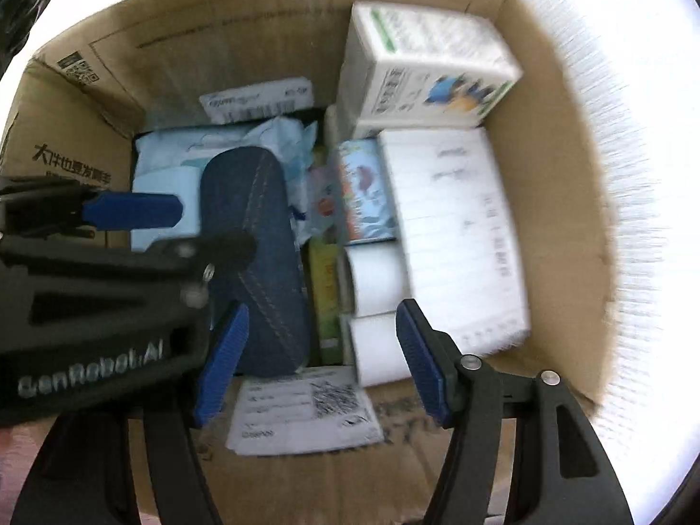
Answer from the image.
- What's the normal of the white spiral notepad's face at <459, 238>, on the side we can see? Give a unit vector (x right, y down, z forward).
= (0.11, -0.08, -0.99)
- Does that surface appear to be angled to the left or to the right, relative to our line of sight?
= to the right
